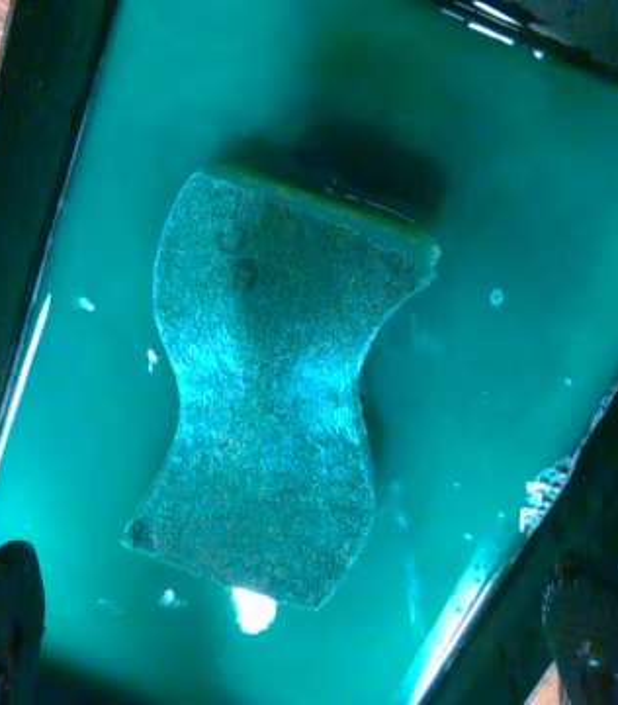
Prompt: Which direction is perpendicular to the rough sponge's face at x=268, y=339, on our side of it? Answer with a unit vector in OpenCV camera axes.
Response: x=-0.09, y=0.30, z=-0.95

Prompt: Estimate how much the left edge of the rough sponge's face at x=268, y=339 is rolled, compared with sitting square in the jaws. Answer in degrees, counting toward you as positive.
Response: -6

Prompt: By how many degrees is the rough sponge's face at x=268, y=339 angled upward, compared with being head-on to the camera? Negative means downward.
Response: -16

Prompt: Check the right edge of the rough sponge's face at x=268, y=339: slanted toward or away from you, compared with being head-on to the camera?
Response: Toward.

